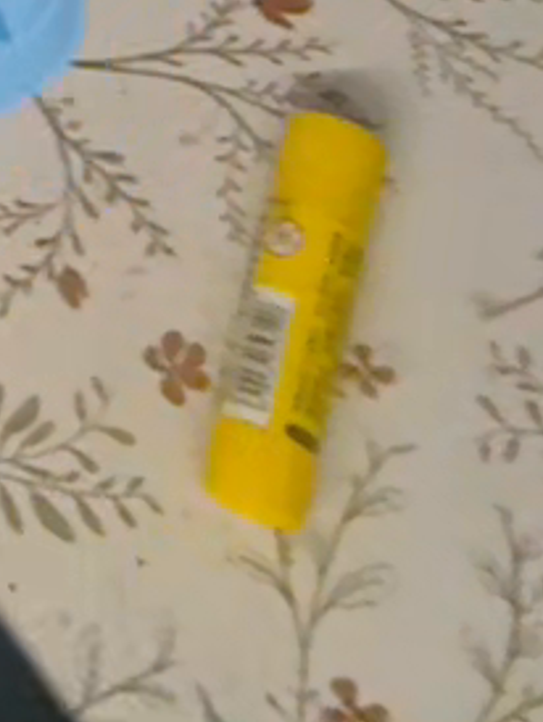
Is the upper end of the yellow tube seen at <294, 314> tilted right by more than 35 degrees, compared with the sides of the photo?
no
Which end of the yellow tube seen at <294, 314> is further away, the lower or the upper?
the upper end
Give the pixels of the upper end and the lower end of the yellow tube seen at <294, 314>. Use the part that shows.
<343, 117> and <244, 519>
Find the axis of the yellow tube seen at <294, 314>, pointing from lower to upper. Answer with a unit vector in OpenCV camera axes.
x=0.31, y=-0.92, z=0.24
